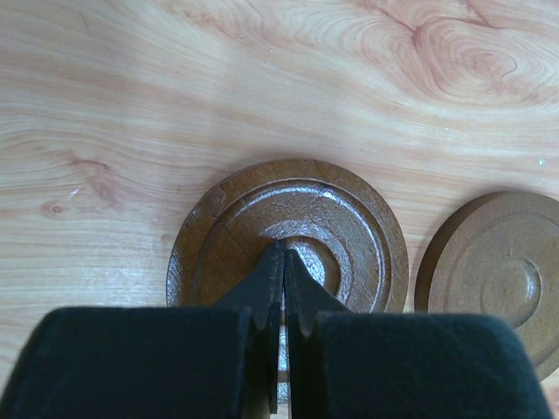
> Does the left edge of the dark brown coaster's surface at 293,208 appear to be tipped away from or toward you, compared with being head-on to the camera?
toward me
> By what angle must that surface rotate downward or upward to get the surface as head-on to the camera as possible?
turn it 5° upward
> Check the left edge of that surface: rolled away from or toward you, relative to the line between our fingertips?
toward me
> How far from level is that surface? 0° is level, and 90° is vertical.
2°
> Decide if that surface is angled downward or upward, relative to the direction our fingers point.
upward
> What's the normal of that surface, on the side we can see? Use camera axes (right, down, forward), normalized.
[0.19, 0.10, -0.98]
